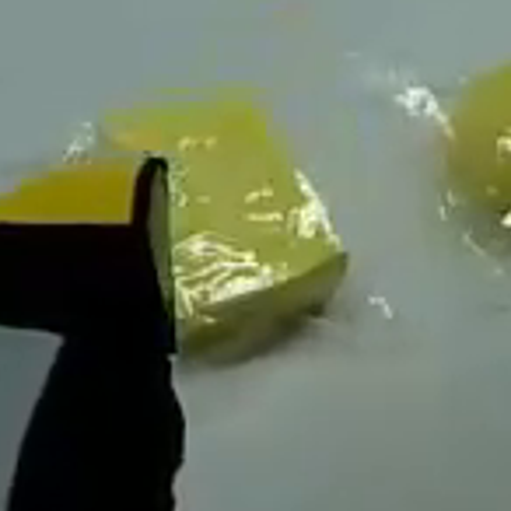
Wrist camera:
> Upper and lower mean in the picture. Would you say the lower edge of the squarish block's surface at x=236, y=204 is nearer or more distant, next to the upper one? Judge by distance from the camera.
Nearer
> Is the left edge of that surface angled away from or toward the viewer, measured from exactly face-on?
Toward
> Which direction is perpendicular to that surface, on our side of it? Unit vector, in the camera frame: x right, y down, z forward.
(0.23, -0.46, -0.86)
